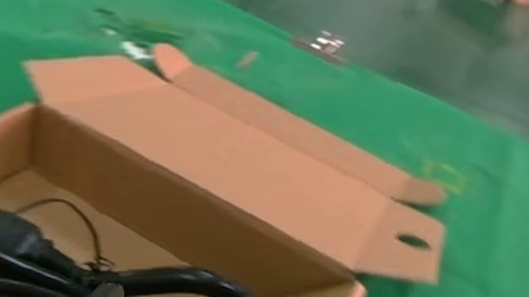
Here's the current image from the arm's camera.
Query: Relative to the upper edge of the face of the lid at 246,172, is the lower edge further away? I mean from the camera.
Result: no
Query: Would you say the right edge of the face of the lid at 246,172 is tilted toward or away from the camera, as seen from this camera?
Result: away
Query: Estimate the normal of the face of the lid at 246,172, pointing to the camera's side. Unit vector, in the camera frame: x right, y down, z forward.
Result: [0.38, -0.88, -0.29]
